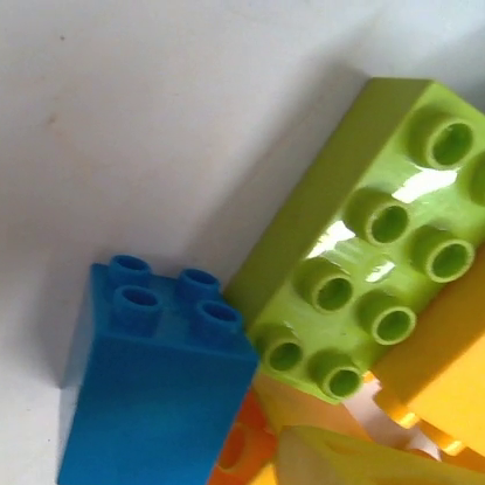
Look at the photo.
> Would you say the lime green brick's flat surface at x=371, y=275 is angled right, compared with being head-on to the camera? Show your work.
Normal (right, down, forward): (0.30, 0.34, -0.89)
Result: Yes
